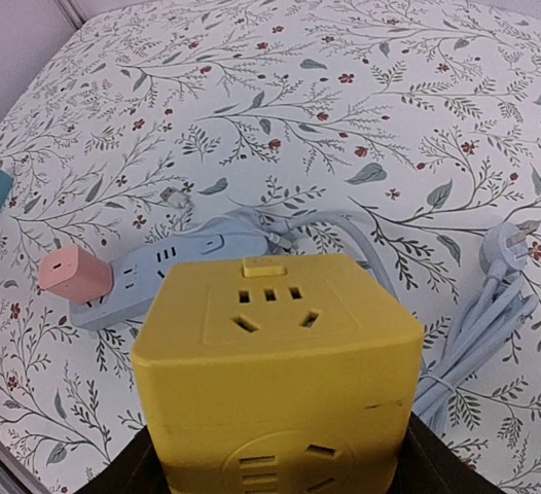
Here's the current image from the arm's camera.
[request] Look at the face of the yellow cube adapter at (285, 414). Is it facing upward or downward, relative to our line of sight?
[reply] down
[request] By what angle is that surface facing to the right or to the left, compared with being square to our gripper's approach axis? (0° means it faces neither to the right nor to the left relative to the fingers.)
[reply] 8 degrees right
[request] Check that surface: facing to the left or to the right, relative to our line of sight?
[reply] right
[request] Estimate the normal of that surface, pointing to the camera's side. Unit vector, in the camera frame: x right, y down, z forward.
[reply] (0.11, 0.23, -0.97)
